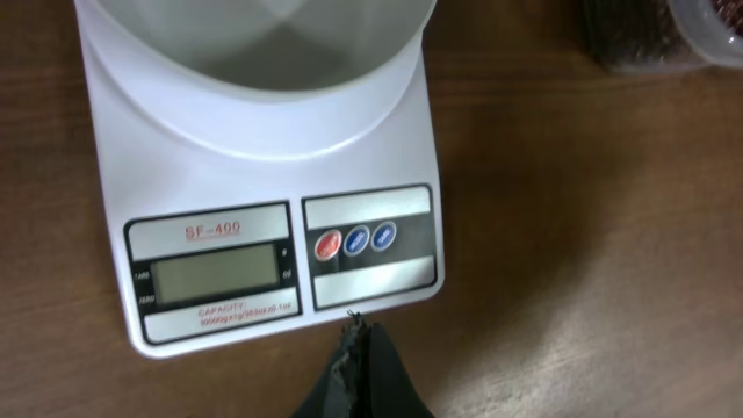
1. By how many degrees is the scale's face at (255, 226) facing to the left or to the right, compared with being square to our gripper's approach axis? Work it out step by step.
Normal (right, down, forward): x=0.33, y=0.07, z=-0.94
Fingers: x=0.00, y=-0.44, z=0.90
Result: 21 degrees right
